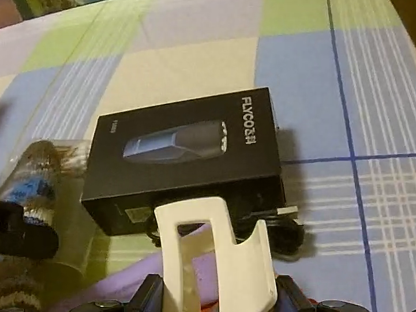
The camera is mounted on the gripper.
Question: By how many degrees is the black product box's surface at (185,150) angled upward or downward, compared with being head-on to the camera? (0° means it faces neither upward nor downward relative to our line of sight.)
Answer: 41° upward.

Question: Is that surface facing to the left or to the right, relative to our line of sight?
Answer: To the left.

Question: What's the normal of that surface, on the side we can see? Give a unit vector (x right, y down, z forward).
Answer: [-0.20, -0.63, -0.75]

